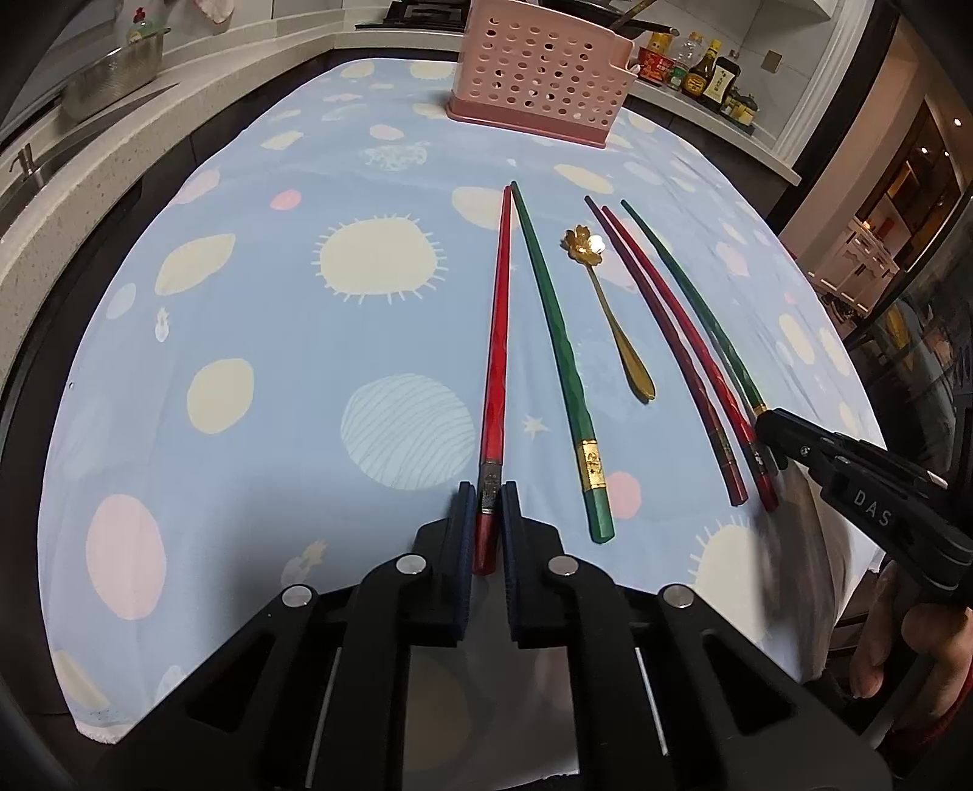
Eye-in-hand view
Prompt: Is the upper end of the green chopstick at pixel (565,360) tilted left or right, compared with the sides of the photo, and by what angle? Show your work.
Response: Ends: upper (512,182); lower (604,542)
Result: 14° left

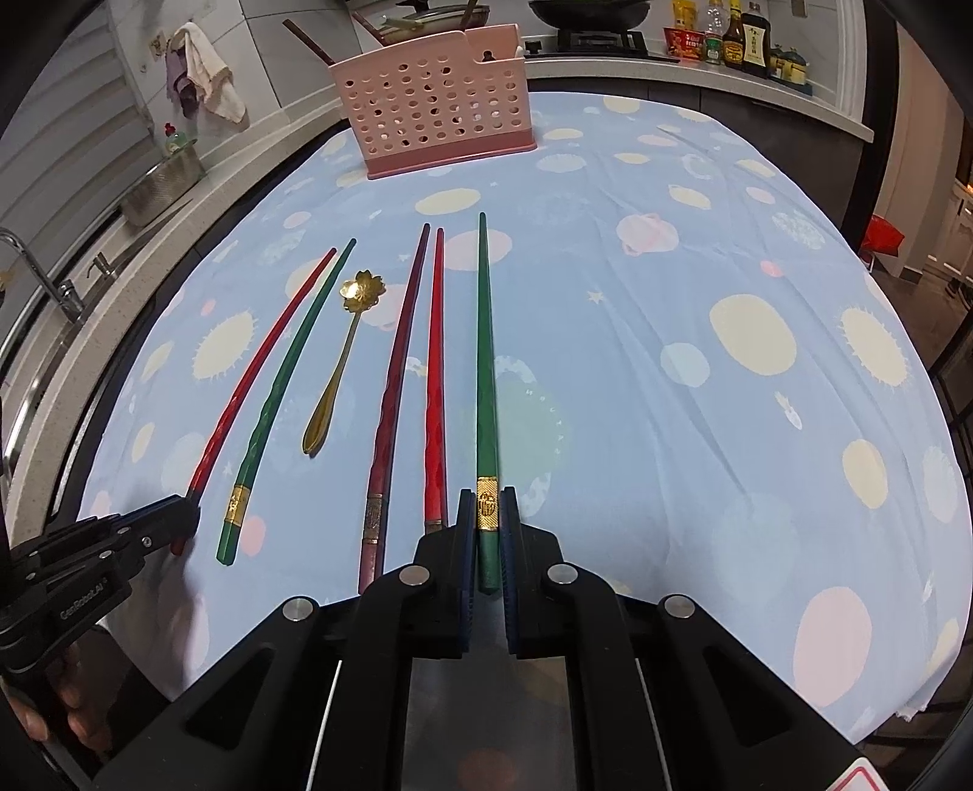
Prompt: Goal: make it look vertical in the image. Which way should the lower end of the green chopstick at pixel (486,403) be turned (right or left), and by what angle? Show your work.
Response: Ends: lower (490,594); upper (483,213)
Result: Turn it 1° left

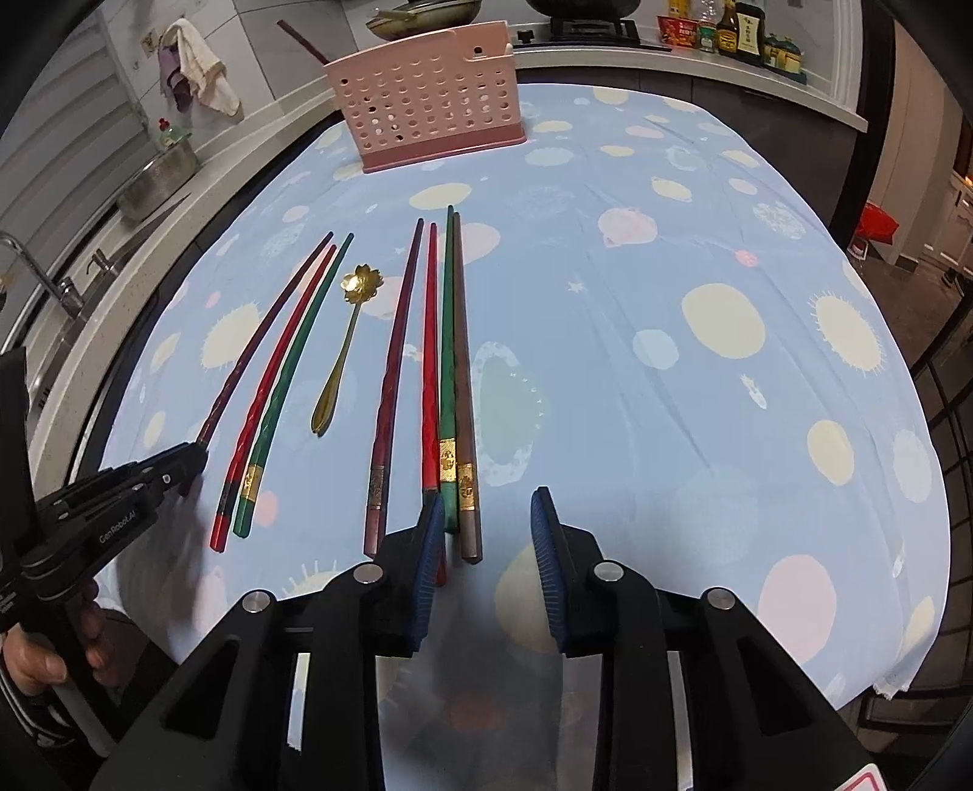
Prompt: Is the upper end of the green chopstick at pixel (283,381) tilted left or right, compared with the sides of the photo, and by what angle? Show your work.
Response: Ends: upper (352,234); lower (239,537)
Result: 20° right

